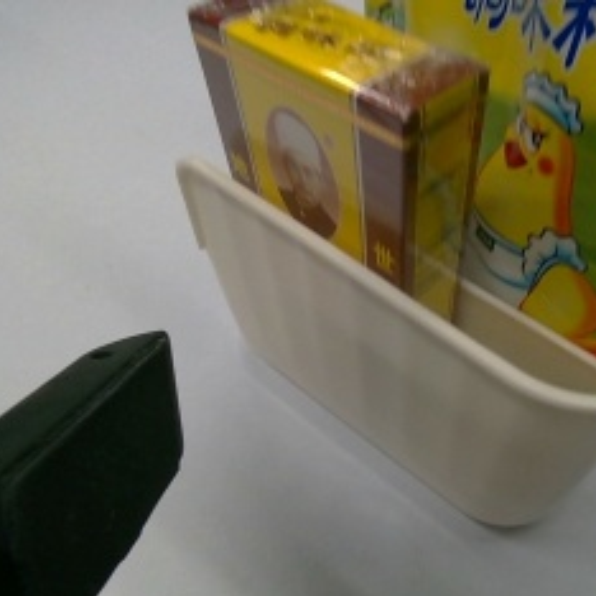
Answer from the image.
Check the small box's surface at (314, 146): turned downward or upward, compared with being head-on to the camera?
Downward
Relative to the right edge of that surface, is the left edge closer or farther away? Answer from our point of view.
Farther away
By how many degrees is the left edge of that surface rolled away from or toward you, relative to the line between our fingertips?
Away from me by 39 deg
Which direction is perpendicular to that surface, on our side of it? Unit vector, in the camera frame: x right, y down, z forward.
x=-0.71, y=0.57, z=-0.41
